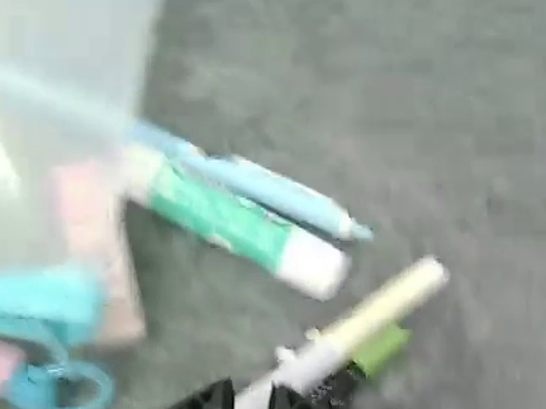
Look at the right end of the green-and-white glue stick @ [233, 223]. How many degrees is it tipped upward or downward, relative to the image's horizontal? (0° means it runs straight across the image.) 29 deg down
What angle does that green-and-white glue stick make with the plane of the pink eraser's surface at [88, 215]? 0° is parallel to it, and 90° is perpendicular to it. 0 deg
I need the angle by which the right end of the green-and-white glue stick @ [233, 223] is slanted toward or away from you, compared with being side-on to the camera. 1 deg away
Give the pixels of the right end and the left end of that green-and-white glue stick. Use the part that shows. [341, 282] and [118, 159]
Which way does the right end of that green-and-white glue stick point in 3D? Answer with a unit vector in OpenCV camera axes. x=0.87, y=0.48, z=0.07
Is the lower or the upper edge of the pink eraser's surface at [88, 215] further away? upper
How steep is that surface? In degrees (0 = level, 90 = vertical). 1 deg
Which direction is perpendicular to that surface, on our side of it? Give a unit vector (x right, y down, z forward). x=0.31, y=-0.42, z=-0.85
